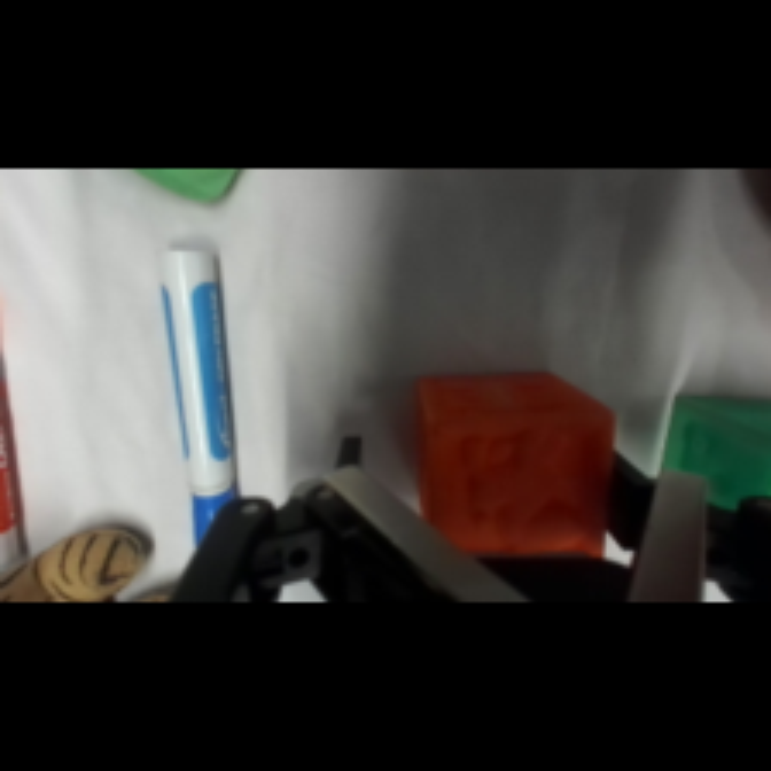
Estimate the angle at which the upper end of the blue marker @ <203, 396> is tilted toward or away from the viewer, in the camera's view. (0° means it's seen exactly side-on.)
16 degrees toward
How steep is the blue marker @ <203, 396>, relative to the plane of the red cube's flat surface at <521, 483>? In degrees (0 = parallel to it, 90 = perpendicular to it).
2 degrees
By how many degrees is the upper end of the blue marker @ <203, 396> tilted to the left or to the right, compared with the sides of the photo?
6 degrees left
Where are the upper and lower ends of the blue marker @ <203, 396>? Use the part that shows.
<187, 252> and <218, 537>
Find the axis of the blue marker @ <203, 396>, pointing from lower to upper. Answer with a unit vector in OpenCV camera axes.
(0.01, -0.97, -0.24)
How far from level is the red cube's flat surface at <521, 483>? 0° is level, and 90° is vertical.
2 degrees
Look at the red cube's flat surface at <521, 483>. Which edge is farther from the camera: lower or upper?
Lower
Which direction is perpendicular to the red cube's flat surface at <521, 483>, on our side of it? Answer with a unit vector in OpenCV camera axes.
(0.01, 0.20, -0.98)
